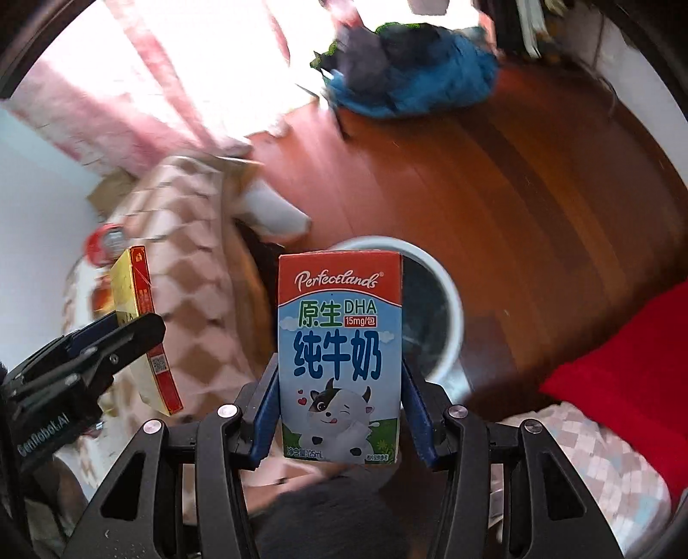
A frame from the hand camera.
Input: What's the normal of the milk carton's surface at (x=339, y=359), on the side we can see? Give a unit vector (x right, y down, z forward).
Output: [-0.12, -0.15, -0.98]
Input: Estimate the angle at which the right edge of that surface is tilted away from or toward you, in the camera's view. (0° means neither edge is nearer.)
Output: toward by 8°
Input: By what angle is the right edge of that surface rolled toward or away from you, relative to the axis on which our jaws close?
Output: toward by 7°
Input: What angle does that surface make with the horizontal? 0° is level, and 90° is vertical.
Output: 13°
